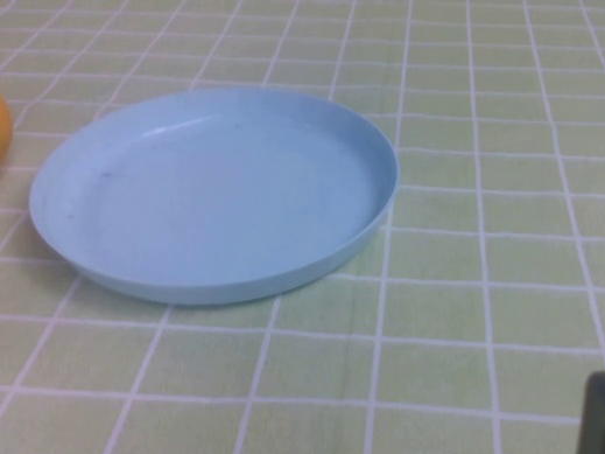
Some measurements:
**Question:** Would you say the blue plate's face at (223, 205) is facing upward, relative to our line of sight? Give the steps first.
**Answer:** Normal (right, down, forward): [-0.05, -0.77, -0.63]
Result: Yes.

